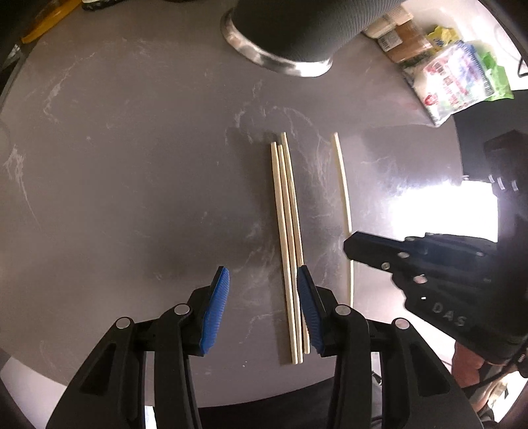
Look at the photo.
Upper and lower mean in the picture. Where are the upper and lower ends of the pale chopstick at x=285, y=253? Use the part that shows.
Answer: x=272, y=142 and x=294, y=364
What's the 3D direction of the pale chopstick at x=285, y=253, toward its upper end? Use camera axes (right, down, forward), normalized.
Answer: [-0.12, -0.99, -0.06]
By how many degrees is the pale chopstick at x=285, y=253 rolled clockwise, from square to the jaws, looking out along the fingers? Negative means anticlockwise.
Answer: -7
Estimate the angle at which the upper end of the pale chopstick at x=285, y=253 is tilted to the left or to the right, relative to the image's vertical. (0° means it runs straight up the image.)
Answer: left by 6°
